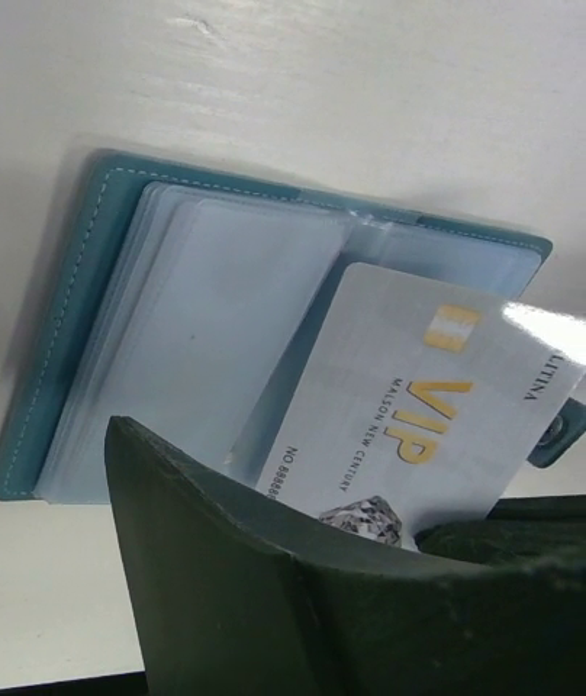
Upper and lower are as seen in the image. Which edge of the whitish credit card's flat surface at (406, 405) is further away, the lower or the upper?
lower
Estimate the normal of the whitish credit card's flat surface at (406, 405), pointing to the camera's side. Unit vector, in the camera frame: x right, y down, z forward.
[-0.23, 0.24, -0.94]
